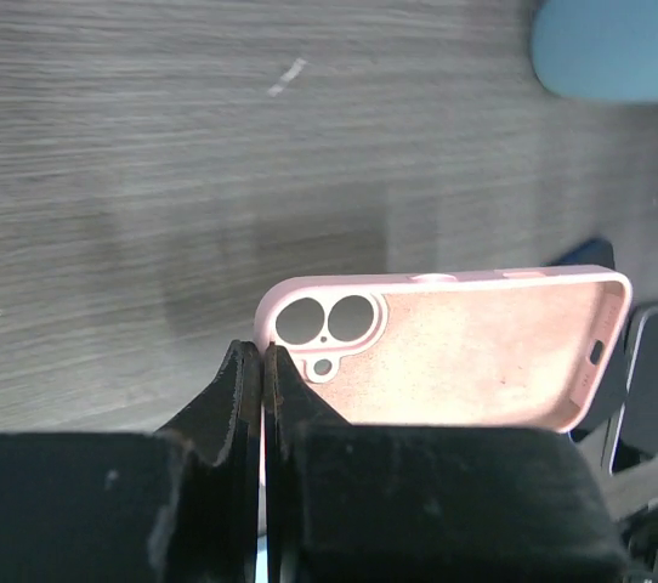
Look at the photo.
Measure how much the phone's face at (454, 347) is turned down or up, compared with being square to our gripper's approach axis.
27 degrees up
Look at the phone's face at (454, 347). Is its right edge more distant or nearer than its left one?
More distant
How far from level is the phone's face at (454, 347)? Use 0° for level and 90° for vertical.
13 degrees
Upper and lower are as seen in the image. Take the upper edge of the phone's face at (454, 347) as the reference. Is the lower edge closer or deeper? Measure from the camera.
Deeper
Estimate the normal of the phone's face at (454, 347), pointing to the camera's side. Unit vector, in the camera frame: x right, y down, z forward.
(0.37, 0.38, -0.85)
